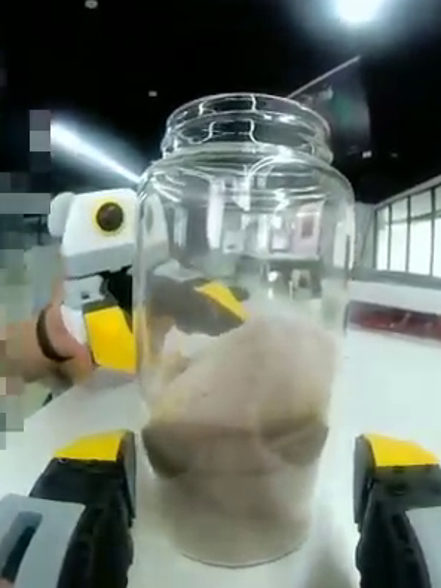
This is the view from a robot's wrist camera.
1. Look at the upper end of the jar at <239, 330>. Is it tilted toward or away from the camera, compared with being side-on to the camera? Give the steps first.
Ends: upper <253, 94>; lower <226, 565>
Axis, lower to upper (right, down, forward): (0.05, -0.99, -0.09)
Result: Toward
